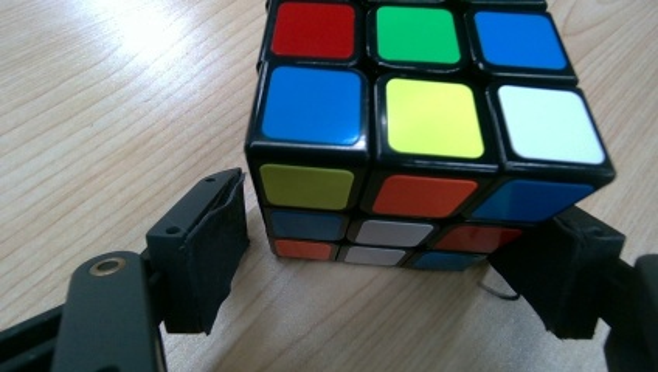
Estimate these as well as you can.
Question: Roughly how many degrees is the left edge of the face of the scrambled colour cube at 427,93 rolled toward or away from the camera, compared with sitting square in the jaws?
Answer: 3° toward the camera

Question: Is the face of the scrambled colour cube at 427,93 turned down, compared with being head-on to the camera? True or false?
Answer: false

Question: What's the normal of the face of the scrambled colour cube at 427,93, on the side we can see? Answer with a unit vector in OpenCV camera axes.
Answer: x=0.04, y=-0.41, z=-0.91

